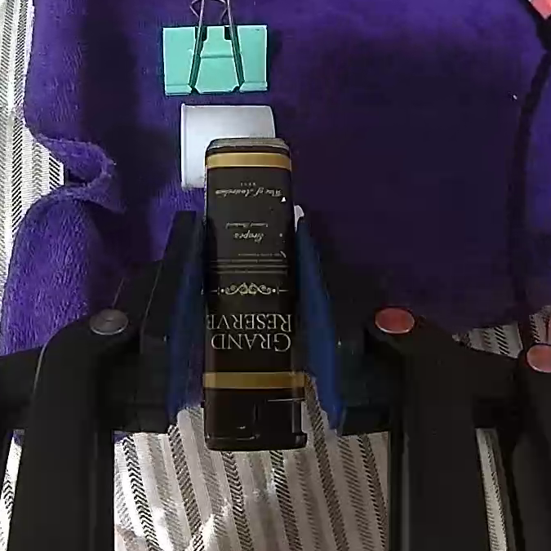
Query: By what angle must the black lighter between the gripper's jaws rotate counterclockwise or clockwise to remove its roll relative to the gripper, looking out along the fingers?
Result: 0 deg.
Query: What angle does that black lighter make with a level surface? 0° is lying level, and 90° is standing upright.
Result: 3 deg.
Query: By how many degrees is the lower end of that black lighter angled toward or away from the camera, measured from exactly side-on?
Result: Toward by 5 deg.
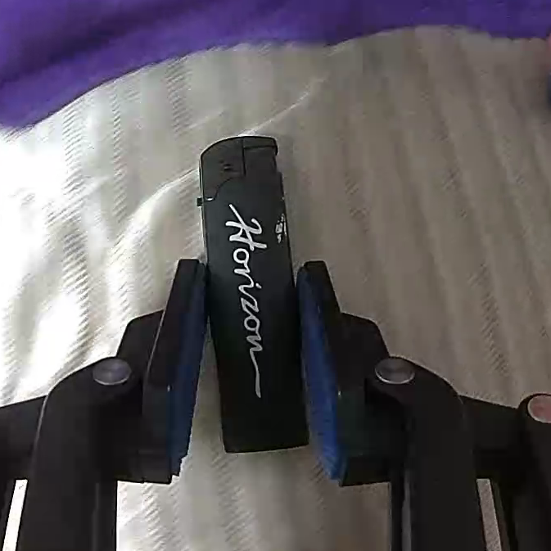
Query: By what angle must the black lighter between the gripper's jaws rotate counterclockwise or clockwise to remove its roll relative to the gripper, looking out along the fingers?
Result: Turn it clockwise by 8 deg.
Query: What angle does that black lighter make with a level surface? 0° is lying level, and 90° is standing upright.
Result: 1 deg.
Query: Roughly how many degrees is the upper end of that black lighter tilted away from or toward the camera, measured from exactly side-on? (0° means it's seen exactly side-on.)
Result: Away by 8 deg.
